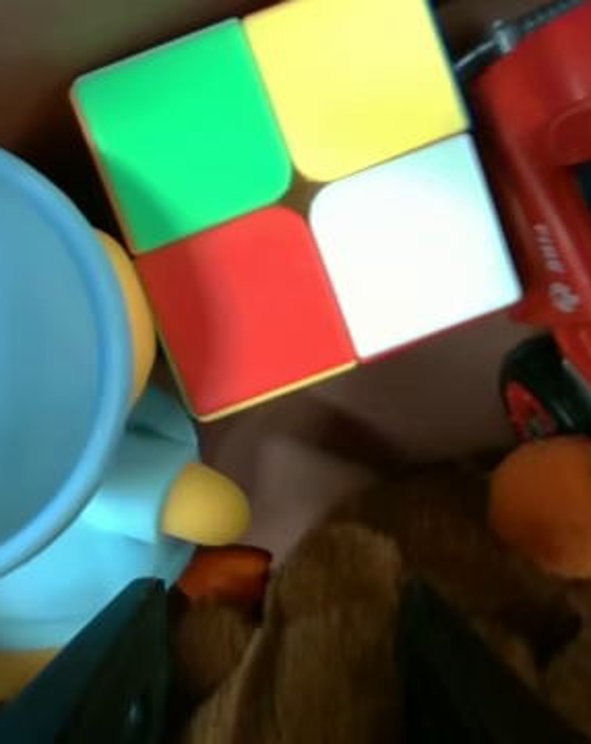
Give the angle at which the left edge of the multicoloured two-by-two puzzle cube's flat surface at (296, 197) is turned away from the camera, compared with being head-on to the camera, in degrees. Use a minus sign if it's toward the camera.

-1

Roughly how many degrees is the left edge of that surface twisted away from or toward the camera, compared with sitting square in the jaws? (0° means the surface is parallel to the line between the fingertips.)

1 degree toward the camera

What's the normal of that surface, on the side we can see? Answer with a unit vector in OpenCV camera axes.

(0.02, 0.11, -0.99)

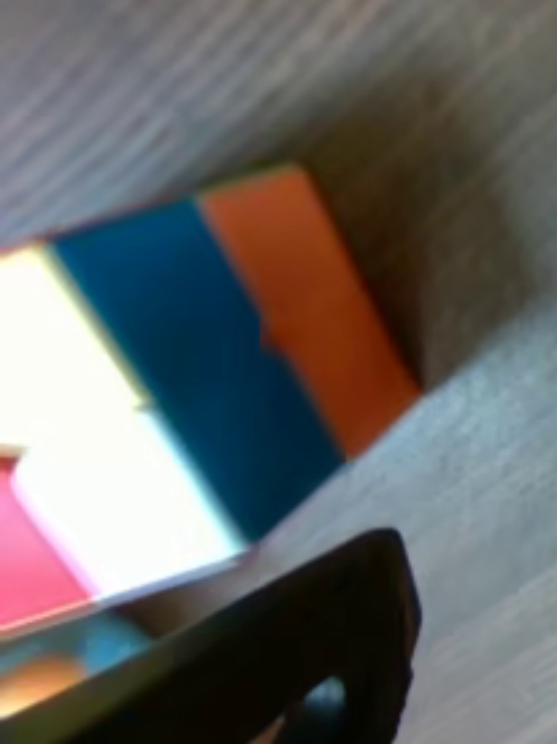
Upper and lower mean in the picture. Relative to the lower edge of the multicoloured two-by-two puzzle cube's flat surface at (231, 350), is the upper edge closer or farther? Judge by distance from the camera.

farther

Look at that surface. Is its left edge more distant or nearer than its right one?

nearer

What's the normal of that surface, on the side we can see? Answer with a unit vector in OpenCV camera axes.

(0.70, -0.24, -0.67)

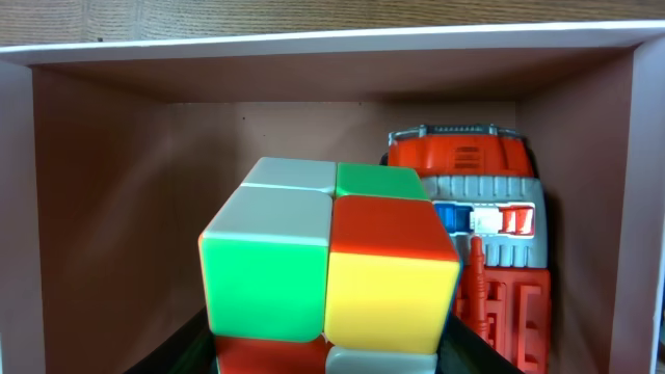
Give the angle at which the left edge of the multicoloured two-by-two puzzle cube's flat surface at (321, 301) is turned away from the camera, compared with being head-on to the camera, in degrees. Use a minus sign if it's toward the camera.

6

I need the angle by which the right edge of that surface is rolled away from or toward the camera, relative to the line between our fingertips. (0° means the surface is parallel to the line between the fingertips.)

3 degrees toward the camera

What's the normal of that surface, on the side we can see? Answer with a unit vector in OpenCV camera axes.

(-0.05, 0.38, -0.92)

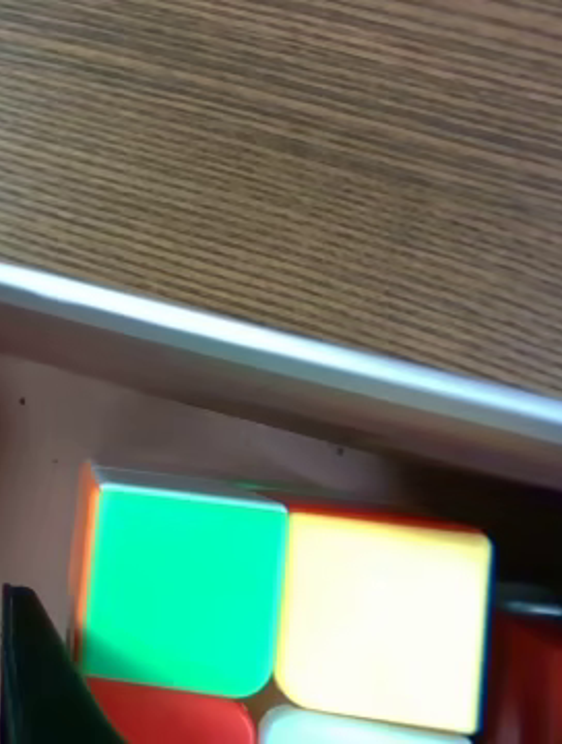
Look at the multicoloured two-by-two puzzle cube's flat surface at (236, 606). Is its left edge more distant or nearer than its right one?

nearer

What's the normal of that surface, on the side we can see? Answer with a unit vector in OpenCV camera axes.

(0.37, -0.06, -0.93)

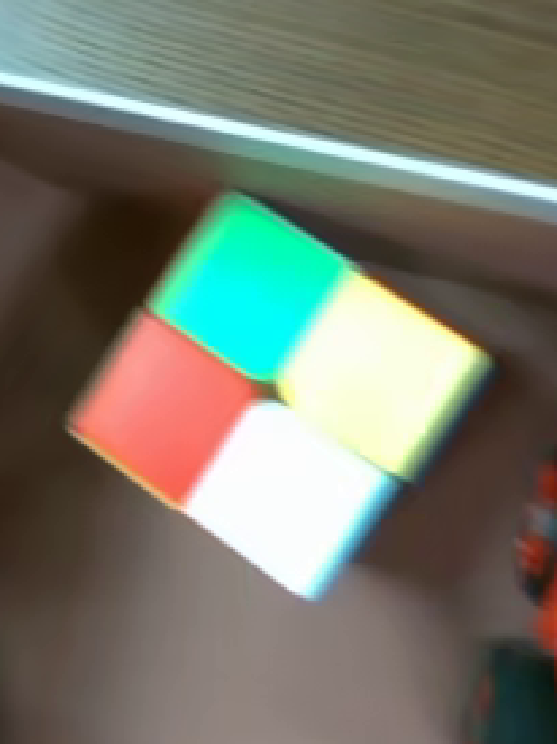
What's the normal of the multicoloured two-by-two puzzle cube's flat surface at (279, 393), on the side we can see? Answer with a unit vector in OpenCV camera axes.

(-0.14, 0.00, -0.99)

